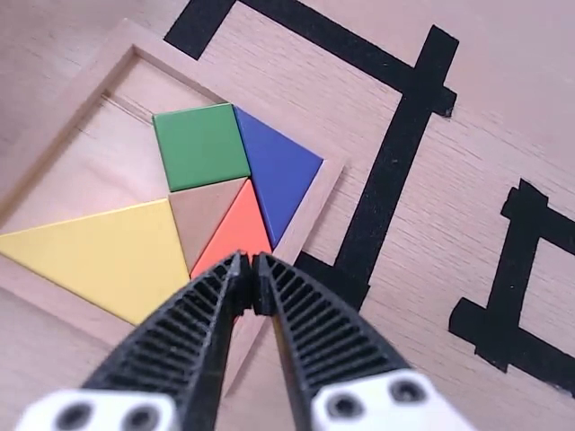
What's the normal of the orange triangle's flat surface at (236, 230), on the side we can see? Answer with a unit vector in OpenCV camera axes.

(0.28, -0.20, -0.94)

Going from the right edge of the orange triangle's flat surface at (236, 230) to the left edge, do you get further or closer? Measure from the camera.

Closer

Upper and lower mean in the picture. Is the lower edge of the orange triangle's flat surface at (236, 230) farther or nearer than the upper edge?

Nearer

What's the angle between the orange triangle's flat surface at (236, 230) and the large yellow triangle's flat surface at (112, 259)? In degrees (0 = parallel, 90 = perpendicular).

4°

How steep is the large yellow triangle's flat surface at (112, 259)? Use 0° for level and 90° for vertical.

2°

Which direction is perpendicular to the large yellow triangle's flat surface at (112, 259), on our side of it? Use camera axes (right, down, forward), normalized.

(0.21, -0.20, -0.96)

